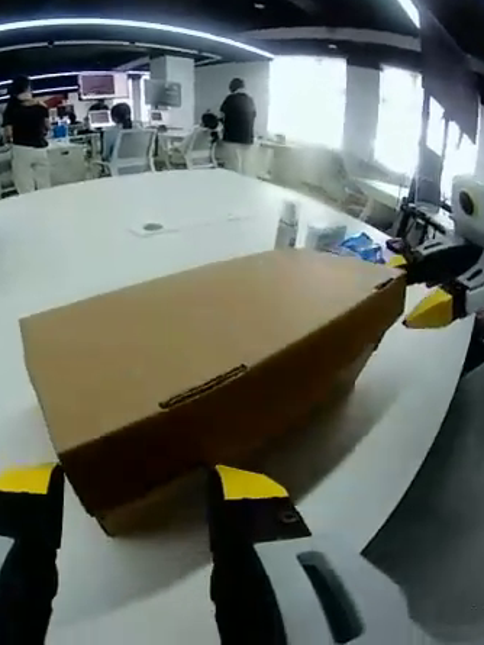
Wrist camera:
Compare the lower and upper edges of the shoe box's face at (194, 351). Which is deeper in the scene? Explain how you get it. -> Normal (right, down, forward): (0.01, -0.90, -0.43)
Result: upper
